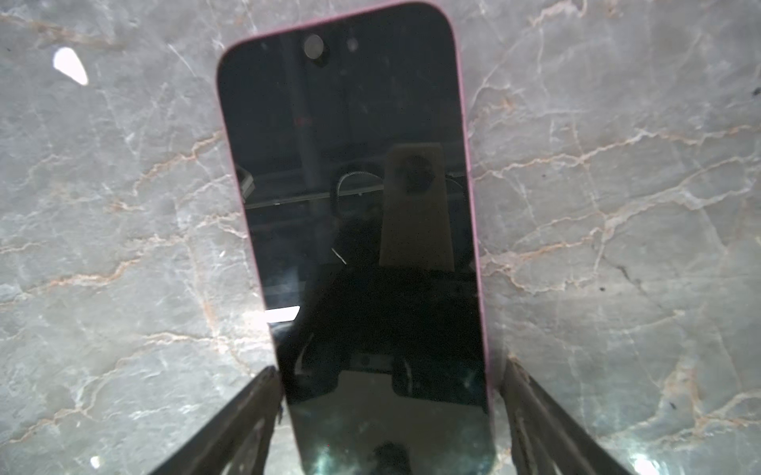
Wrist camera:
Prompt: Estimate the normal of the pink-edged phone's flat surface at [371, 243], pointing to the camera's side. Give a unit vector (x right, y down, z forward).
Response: (-0.10, 0.15, -0.98)

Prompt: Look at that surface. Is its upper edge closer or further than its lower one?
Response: closer

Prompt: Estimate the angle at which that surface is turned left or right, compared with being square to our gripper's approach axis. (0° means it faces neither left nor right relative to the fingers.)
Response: 5° left

